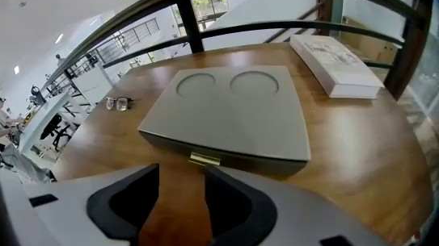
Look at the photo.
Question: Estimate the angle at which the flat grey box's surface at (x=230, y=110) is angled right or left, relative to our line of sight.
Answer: left by 3°

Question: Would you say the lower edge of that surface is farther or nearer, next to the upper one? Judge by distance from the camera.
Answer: nearer

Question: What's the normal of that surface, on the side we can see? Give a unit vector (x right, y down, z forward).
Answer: x=-0.10, y=-0.57, z=-0.82

